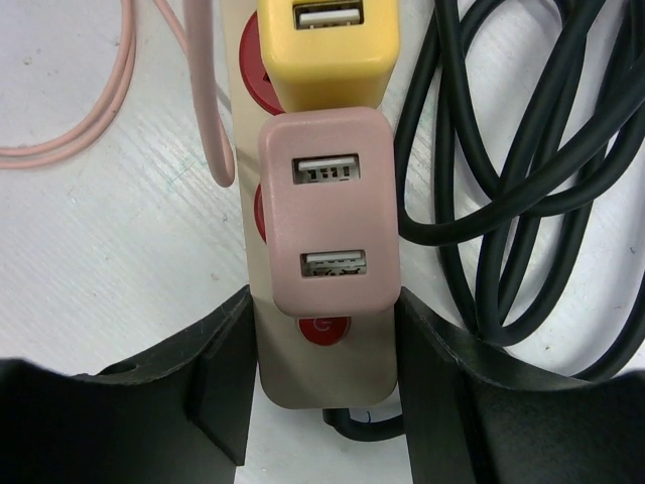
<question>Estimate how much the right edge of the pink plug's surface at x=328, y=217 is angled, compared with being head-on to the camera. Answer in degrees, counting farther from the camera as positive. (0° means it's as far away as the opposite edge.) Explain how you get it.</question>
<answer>Normal (right, down, forward): (-0.04, 0.10, -0.99)
Result: -1</answer>
